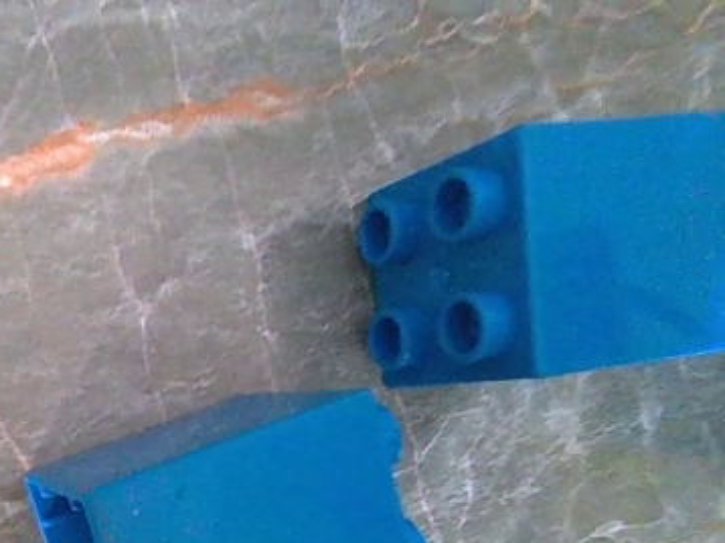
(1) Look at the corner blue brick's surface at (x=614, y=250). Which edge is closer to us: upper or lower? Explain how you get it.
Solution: Normal (right, down, forward): [0.56, -0.14, -0.82]
Result: the lower edge
